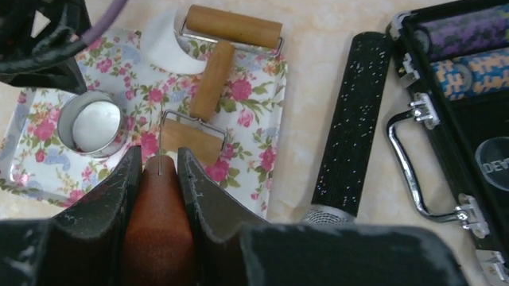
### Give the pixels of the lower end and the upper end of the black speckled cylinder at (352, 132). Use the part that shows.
(330, 231) and (373, 32)

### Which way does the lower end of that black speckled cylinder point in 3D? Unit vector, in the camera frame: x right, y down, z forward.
x=-0.28, y=0.92, z=-0.27

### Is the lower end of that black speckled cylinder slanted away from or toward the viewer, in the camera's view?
Toward the viewer.

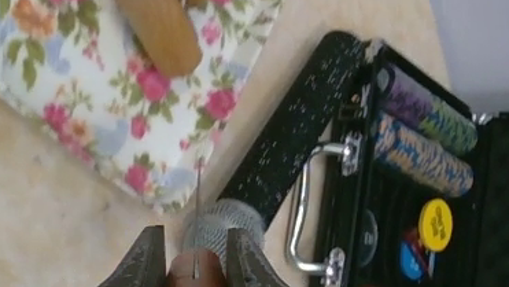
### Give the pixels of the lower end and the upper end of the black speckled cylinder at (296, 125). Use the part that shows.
(242, 211) and (351, 35)

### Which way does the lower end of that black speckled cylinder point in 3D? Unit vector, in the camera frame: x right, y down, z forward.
x=-0.45, y=0.69, z=-0.57

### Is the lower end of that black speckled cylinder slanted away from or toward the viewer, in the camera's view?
Toward the viewer.

